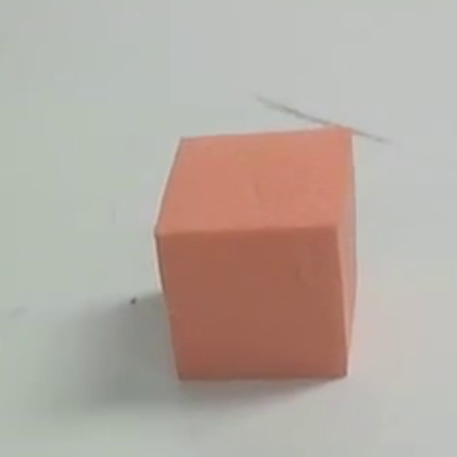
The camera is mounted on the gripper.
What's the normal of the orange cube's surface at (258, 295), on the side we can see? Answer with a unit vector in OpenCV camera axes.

[-0.09, 0.57, -0.82]

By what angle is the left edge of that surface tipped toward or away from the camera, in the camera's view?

6 deg away from the camera.

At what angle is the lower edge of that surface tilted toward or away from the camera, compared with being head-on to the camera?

37 deg away from the camera.

